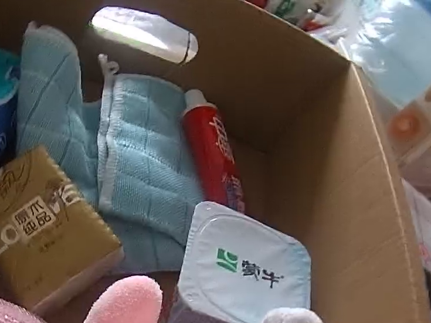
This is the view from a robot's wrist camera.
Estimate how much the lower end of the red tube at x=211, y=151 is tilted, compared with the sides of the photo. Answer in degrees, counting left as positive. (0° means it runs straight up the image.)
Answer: -17
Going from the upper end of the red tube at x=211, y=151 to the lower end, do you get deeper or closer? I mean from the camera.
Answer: Closer
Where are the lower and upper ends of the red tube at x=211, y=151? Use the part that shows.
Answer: x=230, y=214 and x=191, y=89
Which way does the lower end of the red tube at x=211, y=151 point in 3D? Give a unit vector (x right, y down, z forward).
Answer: [0.23, 0.80, -0.56]
